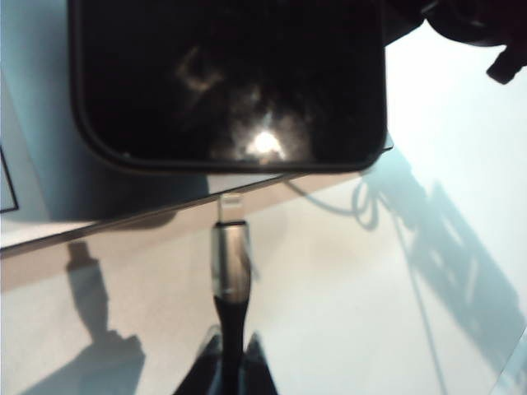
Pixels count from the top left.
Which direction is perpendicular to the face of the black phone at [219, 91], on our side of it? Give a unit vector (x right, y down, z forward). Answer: x=0.44, y=0.05, z=-0.89
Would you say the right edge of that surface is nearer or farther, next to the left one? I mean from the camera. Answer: farther
